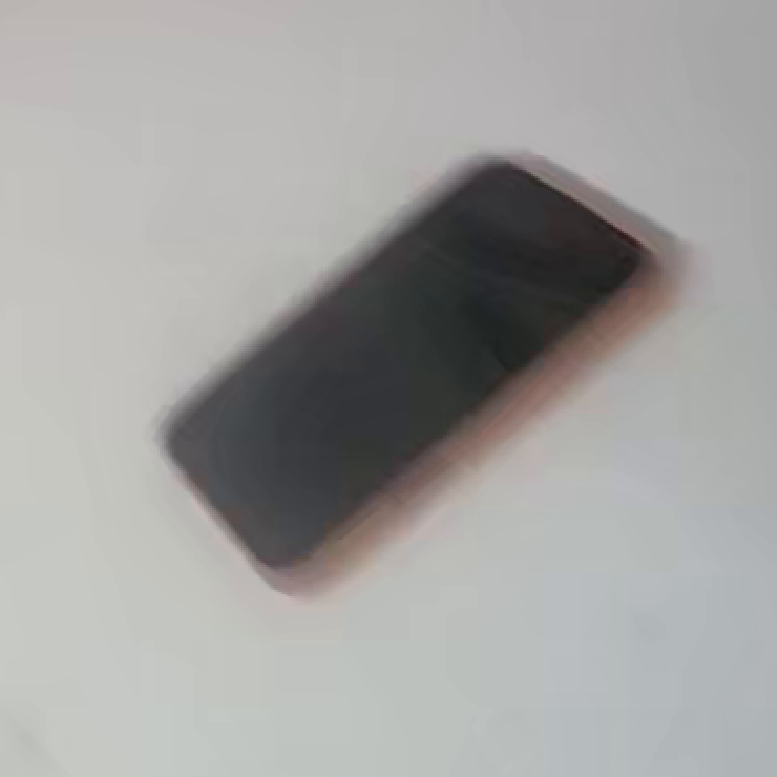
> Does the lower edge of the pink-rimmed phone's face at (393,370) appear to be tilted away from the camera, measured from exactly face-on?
No
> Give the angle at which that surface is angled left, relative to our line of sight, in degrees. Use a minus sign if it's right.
20
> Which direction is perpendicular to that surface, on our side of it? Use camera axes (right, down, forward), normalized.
[-0.28, -0.56, -0.78]
